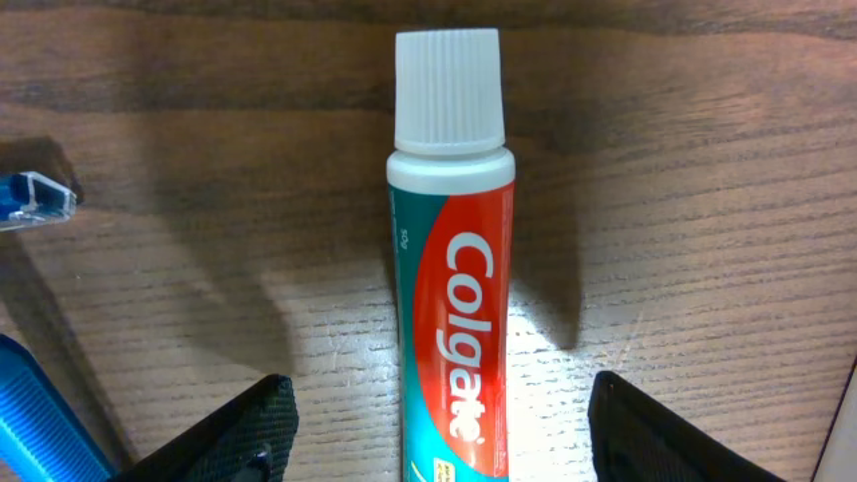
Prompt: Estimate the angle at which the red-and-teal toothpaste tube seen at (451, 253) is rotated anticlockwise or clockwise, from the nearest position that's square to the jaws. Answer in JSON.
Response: {"direction": "anticlockwise", "degrees": 2}

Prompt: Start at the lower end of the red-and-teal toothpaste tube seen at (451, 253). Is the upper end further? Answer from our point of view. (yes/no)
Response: no

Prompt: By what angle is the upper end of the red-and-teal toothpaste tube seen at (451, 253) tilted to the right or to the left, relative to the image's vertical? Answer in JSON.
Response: {"direction": "left", "degrees": 1}

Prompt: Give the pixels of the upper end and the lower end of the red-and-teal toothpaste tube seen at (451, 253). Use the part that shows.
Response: (447, 30) and (454, 481)

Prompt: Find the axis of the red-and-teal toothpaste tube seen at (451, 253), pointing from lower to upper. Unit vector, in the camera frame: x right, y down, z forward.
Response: x=-0.03, y=-0.93, z=-0.36

